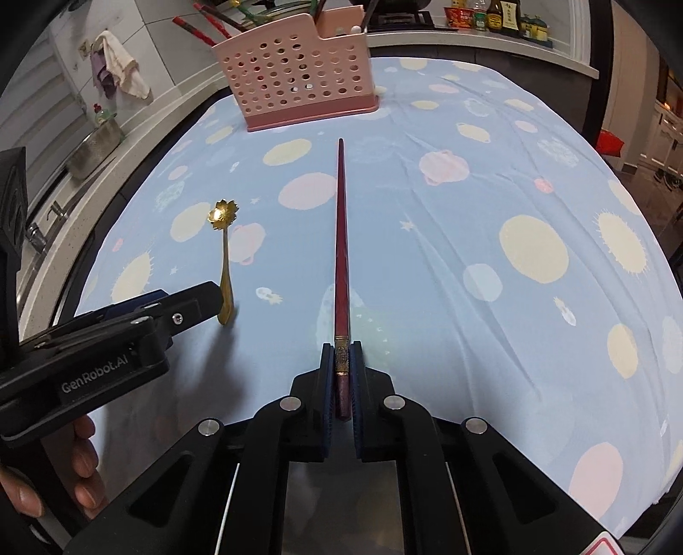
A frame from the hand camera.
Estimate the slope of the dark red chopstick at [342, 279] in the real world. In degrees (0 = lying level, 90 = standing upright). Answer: 2 degrees.
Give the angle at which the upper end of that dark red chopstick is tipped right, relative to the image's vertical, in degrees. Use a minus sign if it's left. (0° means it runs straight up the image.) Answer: 0
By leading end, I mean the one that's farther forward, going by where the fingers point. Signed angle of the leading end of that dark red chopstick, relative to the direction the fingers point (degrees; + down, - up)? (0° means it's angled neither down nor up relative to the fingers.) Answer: -42
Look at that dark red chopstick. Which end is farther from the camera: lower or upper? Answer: The upper end.
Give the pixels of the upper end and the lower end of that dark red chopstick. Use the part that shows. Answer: [341, 138] and [343, 420]
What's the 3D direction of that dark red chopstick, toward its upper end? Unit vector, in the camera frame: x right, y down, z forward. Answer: [0.00, -0.82, 0.57]
